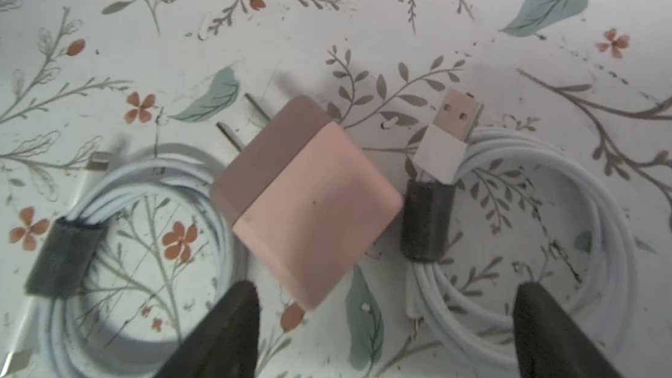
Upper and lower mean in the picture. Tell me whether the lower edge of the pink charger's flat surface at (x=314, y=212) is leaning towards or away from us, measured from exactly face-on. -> Away.
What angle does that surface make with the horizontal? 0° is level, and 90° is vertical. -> 15°.
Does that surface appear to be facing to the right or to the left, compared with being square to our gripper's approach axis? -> Right.
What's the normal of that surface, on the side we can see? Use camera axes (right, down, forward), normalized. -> [0.03, 0.12, -0.99]
